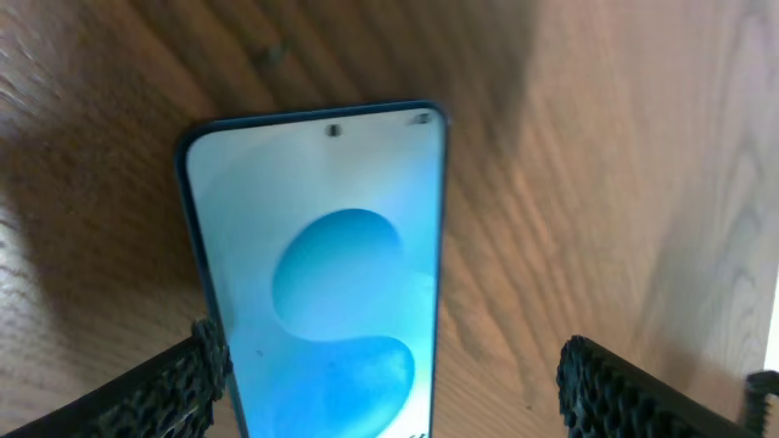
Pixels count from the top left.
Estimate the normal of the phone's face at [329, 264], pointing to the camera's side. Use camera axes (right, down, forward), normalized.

[0.51, 0.35, -0.79]

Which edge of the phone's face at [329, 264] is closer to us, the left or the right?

the left edge

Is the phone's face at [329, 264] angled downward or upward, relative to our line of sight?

downward

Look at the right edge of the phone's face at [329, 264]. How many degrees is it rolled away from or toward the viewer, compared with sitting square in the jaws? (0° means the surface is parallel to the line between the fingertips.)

away from the viewer by 31 degrees

